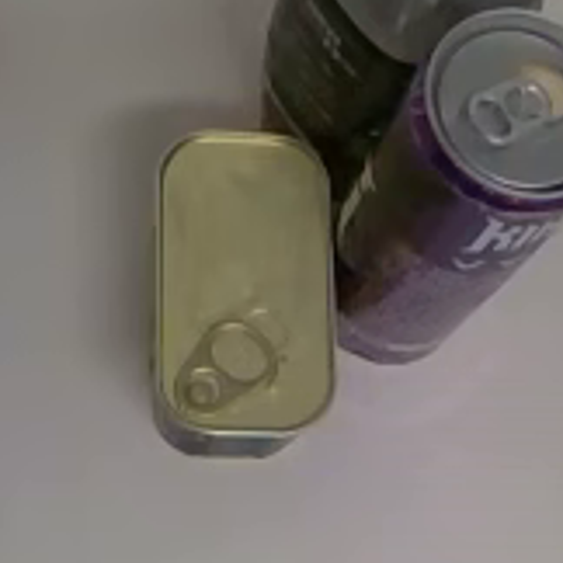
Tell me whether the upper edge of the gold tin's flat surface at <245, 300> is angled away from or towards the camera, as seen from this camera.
away from the camera
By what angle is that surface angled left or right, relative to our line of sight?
7° right
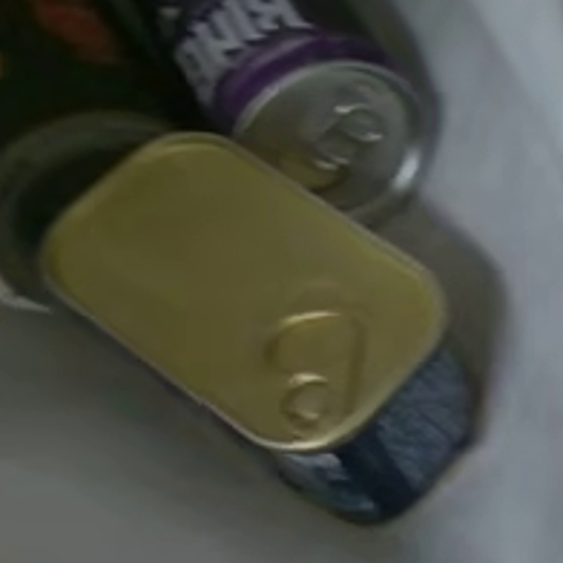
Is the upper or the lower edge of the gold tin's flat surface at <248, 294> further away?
the upper edge
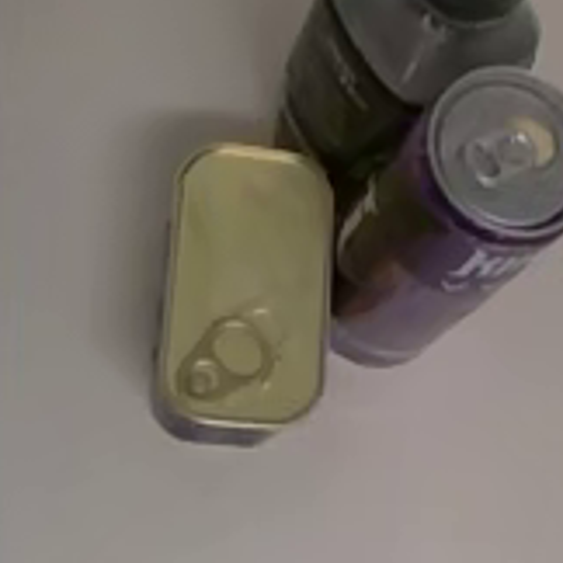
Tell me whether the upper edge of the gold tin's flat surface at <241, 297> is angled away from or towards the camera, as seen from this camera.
away from the camera
